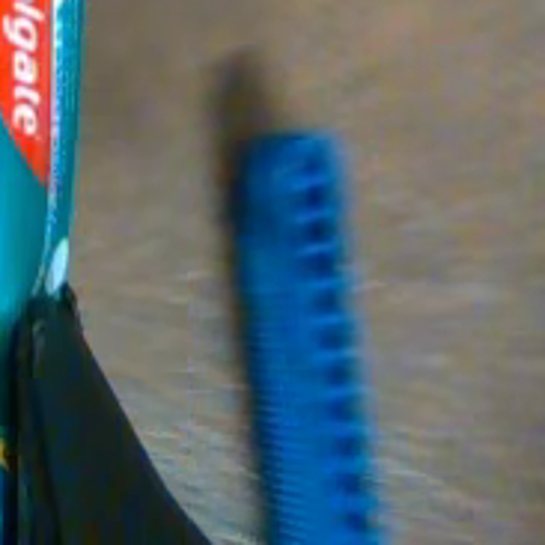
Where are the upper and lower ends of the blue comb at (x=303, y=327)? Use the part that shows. (x=279, y=134) and (x=330, y=544)
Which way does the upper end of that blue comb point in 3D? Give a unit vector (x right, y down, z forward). [-0.09, -0.98, -0.19]
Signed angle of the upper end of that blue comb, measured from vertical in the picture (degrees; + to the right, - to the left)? -7
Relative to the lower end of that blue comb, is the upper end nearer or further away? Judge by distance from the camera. nearer
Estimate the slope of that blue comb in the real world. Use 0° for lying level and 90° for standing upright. 5 deg
